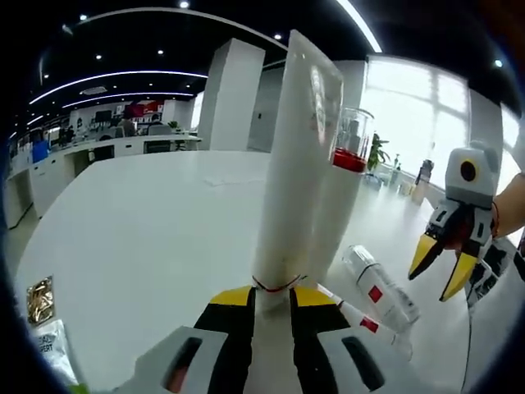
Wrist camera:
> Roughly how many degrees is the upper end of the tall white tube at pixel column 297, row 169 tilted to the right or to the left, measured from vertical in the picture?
to the right by 10°
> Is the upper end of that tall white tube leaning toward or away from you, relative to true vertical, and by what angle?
toward me by 1°
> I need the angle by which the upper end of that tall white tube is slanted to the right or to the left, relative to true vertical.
to the left by 2°
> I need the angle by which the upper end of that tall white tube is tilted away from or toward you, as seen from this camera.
toward me by 23°
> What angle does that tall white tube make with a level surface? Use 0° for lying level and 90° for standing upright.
88°
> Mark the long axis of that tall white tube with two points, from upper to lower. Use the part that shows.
column 317, row 33 and column 267, row 306
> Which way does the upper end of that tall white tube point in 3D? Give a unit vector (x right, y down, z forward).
[0.12, -0.92, -0.37]
